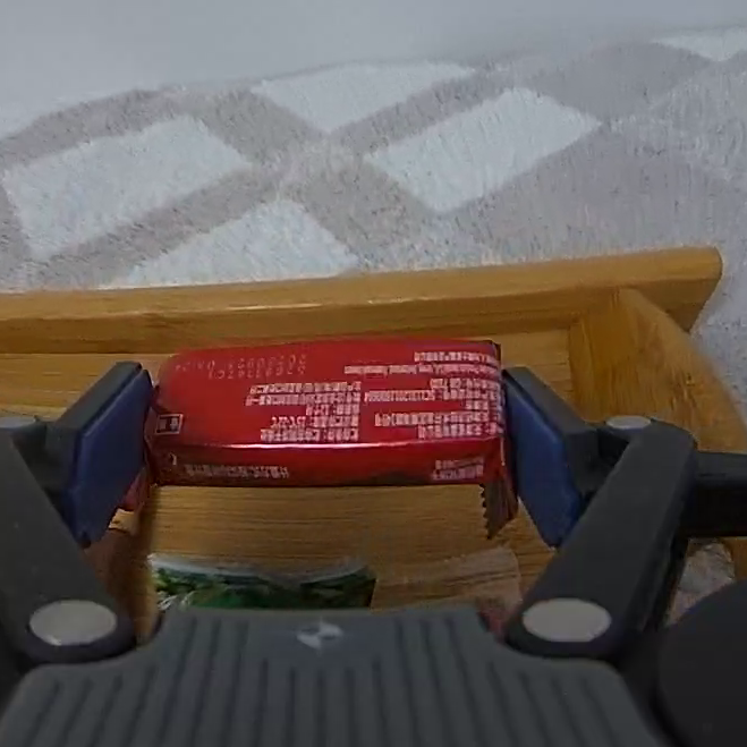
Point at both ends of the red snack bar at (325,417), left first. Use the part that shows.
(145,418) and (505,409)

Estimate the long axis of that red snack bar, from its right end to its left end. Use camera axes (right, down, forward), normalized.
(-1.00, 0.04, 0.03)

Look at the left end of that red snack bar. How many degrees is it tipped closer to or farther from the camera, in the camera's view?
farther by 5°

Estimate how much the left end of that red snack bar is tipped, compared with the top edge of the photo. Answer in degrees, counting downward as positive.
1

